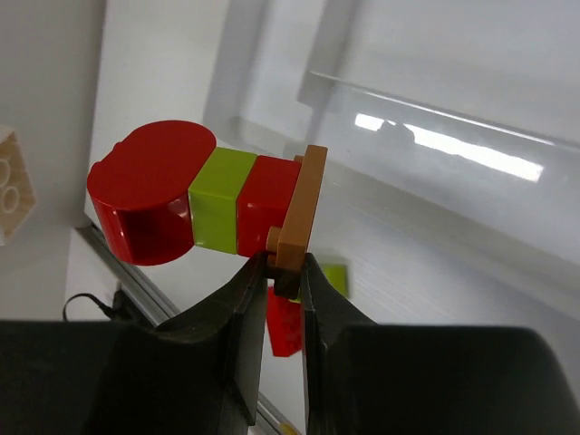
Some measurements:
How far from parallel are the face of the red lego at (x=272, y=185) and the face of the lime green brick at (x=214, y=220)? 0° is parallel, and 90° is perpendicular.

87 deg.

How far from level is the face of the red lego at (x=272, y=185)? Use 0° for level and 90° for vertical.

67 deg.

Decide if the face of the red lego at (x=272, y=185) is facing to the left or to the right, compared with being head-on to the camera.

To the right.

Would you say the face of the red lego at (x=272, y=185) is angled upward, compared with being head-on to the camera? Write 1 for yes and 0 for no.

1

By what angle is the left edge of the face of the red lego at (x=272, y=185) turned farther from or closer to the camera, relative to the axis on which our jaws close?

Closer to the camera by 8 deg.

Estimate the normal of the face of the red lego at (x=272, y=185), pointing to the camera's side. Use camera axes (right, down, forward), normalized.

(0.12, -0.72, -0.68)

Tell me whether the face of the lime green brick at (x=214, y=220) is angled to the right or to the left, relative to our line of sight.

To the left.

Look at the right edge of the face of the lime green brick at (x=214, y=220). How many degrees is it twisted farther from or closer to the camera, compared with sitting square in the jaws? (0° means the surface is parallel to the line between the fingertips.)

Closer to the camera by 9 deg.

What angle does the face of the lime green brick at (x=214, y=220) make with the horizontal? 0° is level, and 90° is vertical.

43 deg.

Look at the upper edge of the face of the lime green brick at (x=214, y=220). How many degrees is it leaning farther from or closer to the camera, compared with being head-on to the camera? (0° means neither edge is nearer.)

Closer to the camera by 42 deg.

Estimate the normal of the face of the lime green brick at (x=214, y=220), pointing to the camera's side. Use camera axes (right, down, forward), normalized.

(-0.17, 0.62, -0.76)

